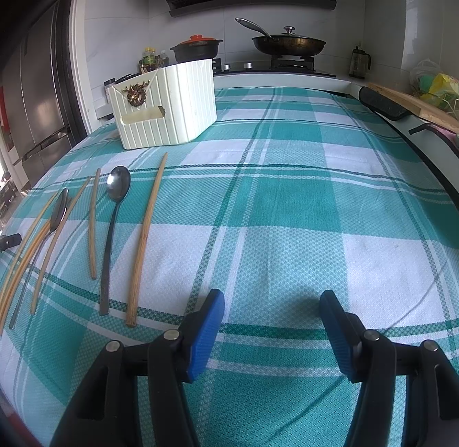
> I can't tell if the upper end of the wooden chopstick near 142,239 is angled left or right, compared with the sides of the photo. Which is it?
Right.
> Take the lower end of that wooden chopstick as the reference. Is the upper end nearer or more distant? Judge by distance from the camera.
More distant.
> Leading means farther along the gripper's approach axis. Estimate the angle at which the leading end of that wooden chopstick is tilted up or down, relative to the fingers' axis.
Up by 35°.
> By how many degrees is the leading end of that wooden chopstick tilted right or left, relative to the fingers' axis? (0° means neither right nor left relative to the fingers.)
Left by 16°.
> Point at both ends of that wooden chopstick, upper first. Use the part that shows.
167,153 and 132,327
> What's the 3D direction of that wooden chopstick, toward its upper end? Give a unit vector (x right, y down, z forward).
x=-0.10, y=-0.70, z=0.71
